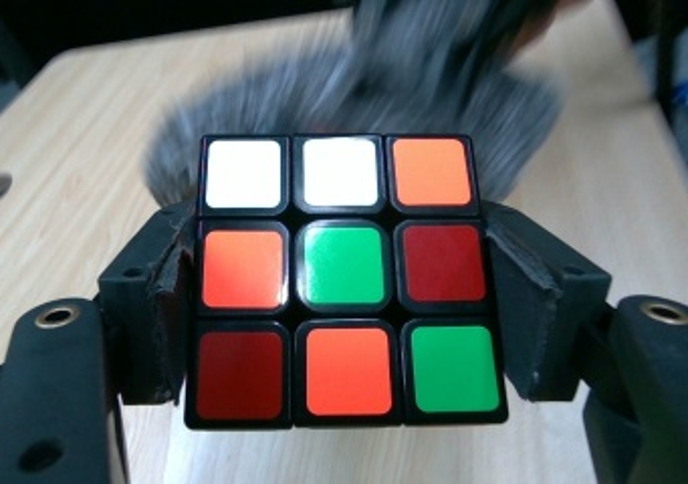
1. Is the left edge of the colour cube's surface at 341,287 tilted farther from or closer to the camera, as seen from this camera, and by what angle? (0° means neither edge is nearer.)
Closer by 4°
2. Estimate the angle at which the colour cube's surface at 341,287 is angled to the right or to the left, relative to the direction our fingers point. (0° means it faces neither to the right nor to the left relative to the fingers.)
Left by 1°
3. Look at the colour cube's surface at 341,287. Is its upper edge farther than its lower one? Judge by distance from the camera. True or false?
True
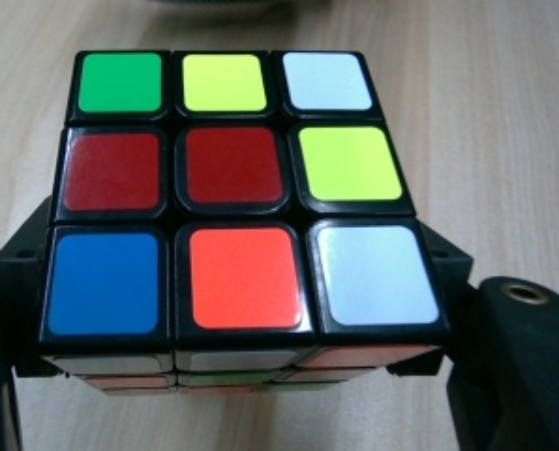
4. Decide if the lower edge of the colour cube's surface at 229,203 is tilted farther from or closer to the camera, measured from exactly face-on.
Closer
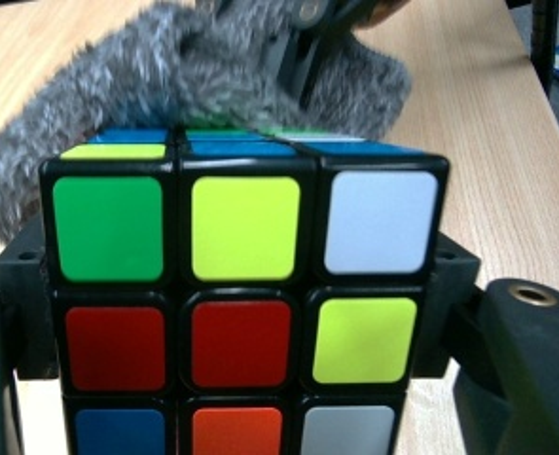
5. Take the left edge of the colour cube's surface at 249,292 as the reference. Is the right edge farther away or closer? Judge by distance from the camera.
Farther away
